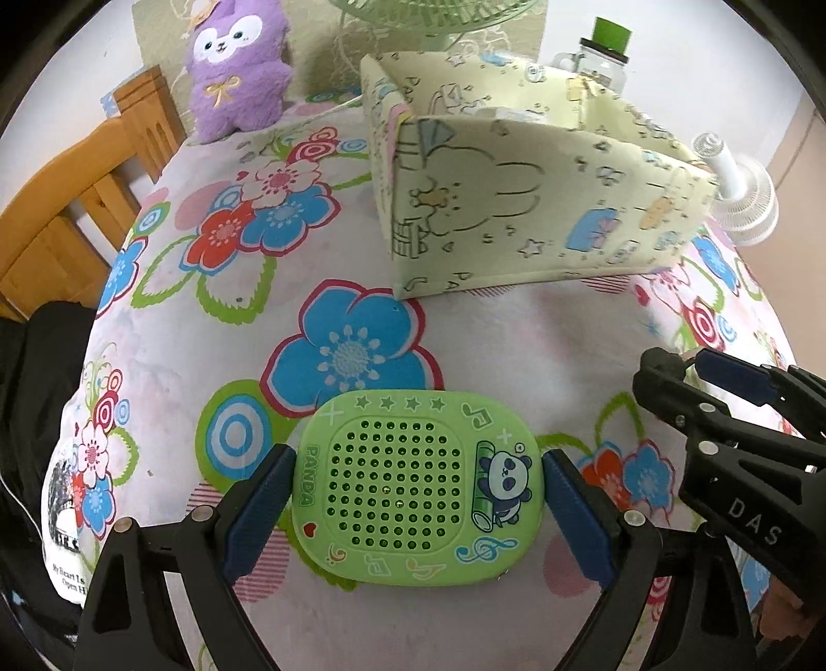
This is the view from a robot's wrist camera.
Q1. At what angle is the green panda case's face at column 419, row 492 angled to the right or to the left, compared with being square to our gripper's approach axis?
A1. 2° left

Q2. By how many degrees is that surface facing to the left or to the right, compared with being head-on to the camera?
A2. 0°

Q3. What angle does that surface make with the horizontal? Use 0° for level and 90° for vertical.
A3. 5°

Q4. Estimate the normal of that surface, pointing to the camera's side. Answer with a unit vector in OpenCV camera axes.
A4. [-0.02, -0.55, -0.84]

